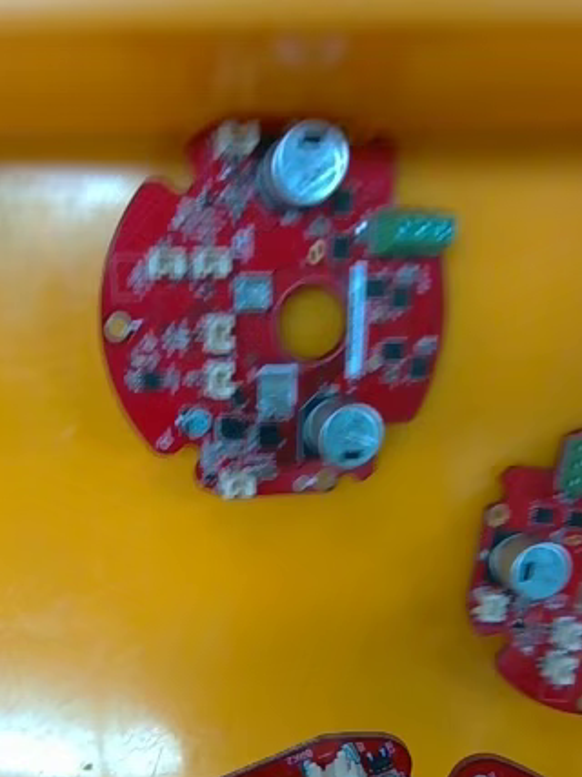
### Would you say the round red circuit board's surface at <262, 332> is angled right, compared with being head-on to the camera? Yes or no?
yes

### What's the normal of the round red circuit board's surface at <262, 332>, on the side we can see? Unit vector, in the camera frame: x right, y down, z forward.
x=0.30, y=0.13, z=-0.95

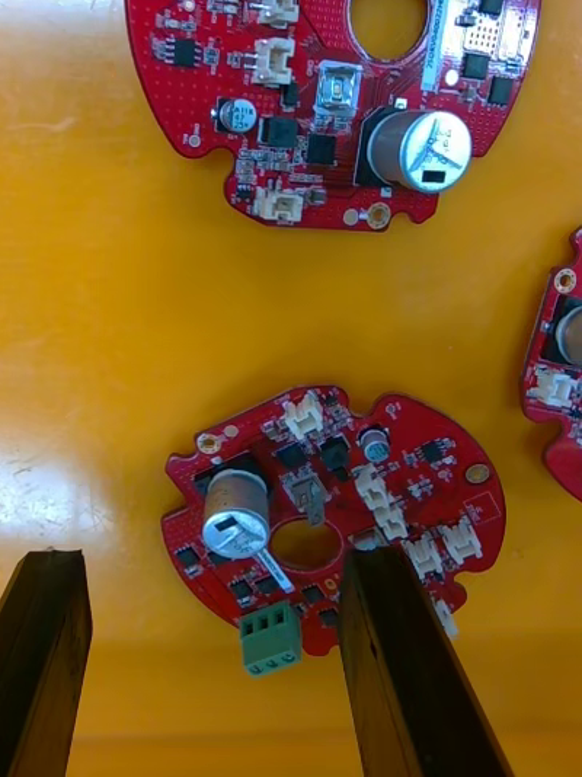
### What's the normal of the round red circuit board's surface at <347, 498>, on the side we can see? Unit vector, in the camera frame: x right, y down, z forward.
x=0.06, y=0.52, z=-0.85

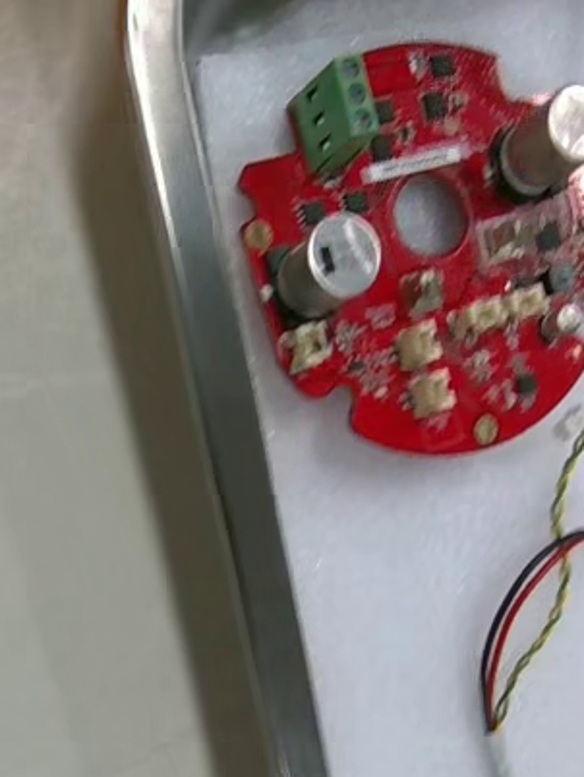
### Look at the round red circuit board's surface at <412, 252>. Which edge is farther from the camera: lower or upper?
the upper edge

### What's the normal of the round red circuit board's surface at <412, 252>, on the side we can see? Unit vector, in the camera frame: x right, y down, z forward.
x=0.37, y=-0.17, z=-0.91

